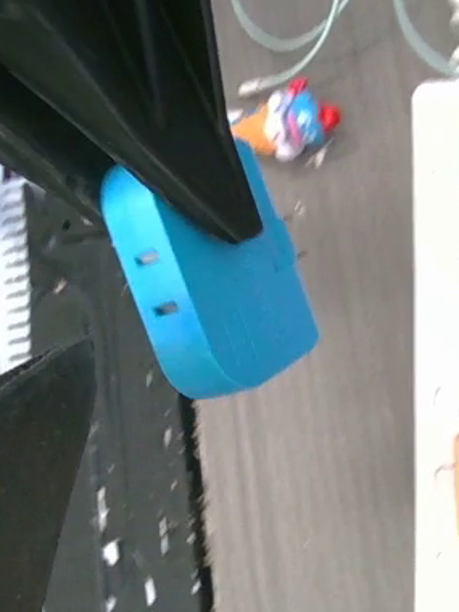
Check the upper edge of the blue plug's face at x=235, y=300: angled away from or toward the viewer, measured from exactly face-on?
away from the viewer
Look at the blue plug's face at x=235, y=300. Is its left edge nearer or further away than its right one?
nearer
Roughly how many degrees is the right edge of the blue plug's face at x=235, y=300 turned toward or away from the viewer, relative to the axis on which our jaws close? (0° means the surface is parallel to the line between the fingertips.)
away from the viewer by 52 deg
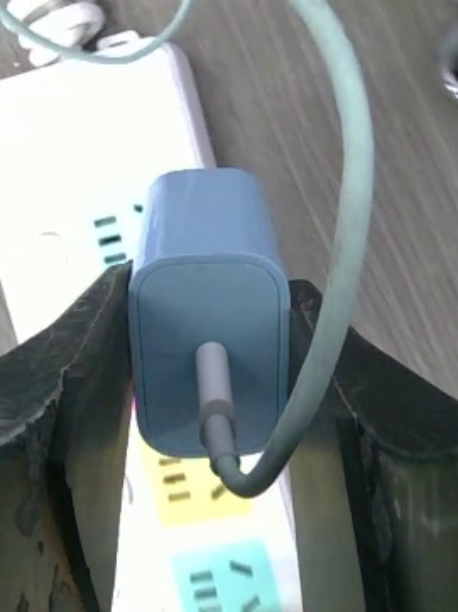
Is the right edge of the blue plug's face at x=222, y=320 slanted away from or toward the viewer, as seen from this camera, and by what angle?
away from the viewer by 1 deg
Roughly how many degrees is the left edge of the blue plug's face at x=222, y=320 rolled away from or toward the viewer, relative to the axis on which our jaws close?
toward the viewer by 1 deg
